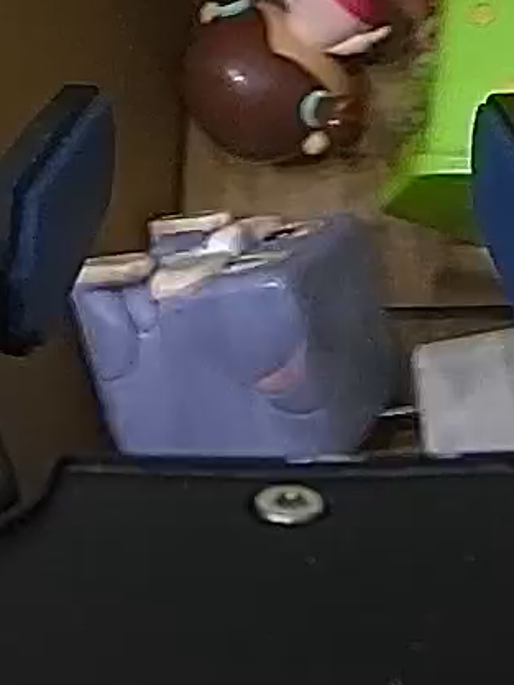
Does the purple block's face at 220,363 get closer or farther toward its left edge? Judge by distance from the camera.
farther

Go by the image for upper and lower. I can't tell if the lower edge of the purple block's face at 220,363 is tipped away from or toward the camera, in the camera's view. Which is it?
away

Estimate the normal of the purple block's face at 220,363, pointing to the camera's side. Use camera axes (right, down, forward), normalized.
(-0.34, 0.30, -0.89)

